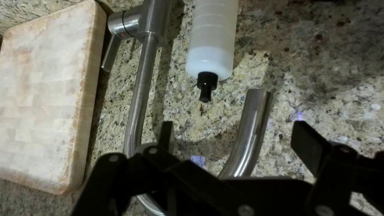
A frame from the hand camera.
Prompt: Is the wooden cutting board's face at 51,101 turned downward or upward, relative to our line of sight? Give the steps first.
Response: Normal (right, down, forward): [-0.47, -0.18, -0.87]
Result: Up

